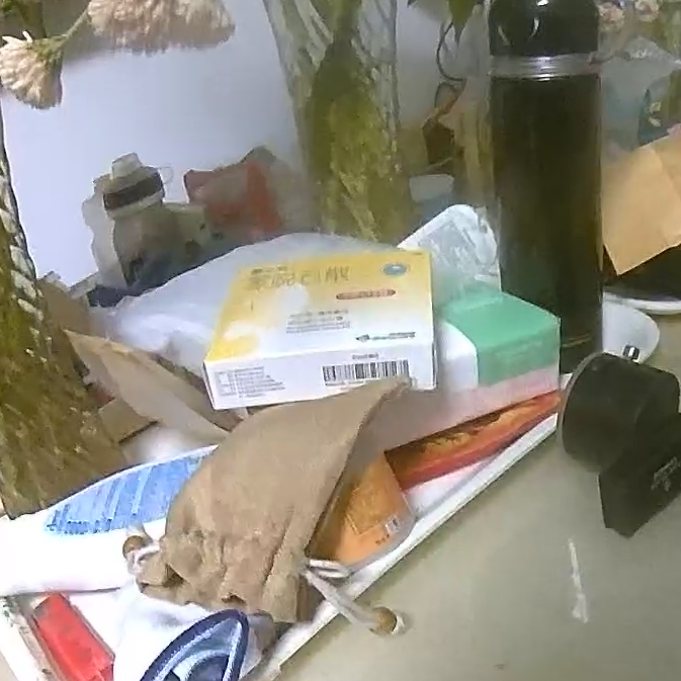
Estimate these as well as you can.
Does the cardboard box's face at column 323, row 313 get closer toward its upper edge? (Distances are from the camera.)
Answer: No.
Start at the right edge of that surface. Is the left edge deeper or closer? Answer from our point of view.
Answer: Deeper.
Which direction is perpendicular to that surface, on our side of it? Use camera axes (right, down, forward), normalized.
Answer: (-0.11, -0.84, -0.53)
